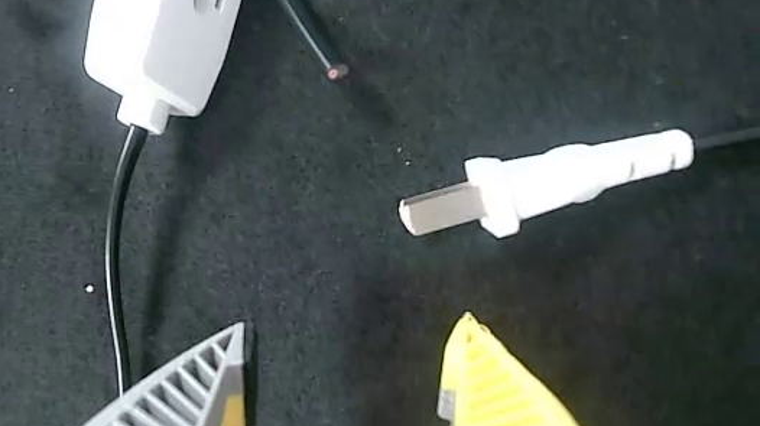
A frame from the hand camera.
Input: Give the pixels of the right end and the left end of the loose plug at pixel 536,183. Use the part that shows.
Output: 695,142 and 400,219
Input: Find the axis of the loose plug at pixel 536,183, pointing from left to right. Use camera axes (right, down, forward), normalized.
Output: [0.97, -0.25, -0.02]
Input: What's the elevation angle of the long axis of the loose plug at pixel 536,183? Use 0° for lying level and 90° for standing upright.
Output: 7°.
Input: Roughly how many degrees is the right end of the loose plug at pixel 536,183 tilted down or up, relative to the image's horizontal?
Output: 15° up.
